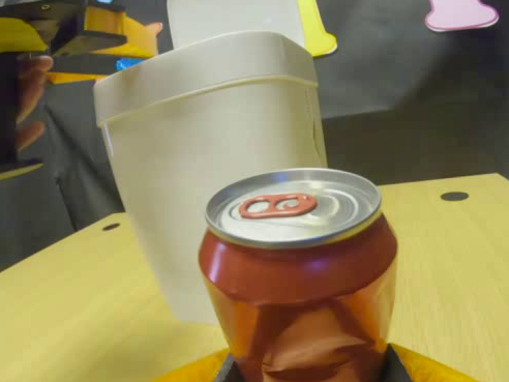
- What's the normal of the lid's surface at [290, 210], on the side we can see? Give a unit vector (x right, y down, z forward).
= x=-0.14, y=-0.90, z=-0.42
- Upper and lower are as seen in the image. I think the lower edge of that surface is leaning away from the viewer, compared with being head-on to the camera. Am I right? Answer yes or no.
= No.
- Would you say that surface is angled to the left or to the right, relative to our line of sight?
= To the left.
